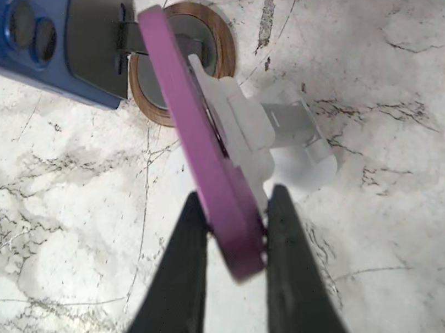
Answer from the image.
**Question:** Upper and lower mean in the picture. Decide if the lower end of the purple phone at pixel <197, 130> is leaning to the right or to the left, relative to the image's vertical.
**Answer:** Right

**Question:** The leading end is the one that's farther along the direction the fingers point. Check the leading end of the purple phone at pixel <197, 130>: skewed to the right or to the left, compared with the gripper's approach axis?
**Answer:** Left

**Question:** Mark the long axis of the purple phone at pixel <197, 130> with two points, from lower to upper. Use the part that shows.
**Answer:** <257, 273> and <146, 10>

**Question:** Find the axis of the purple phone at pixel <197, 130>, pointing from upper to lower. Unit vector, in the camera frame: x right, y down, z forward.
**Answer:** [0.45, 0.89, -0.03]

